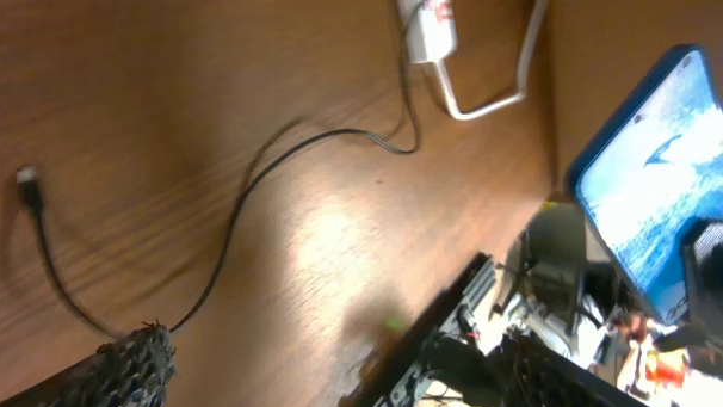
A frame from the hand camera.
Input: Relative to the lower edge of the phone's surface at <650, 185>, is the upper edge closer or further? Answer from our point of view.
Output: closer
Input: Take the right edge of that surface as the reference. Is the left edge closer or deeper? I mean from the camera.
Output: closer
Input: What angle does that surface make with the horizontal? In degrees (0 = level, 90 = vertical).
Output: 27°
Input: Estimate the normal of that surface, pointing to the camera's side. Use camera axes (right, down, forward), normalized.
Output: x=0.35, y=0.38, z=-0.86
